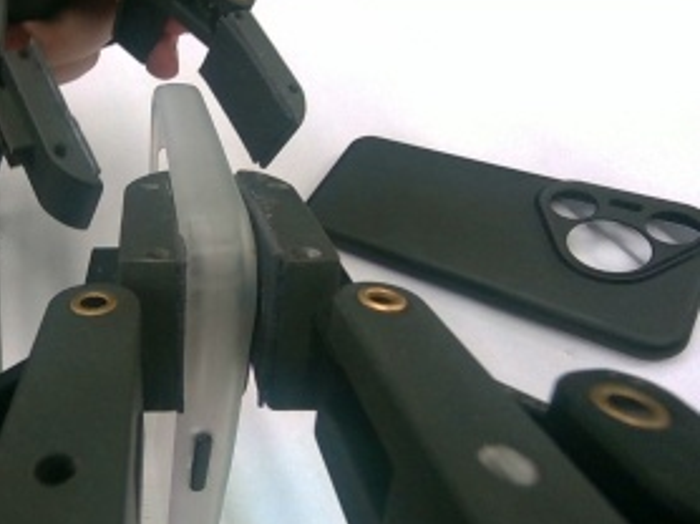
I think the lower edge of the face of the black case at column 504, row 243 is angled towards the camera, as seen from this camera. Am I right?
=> yes
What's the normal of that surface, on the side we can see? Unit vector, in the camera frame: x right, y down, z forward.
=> x=-0.06, y=-0.61, z=-0.79
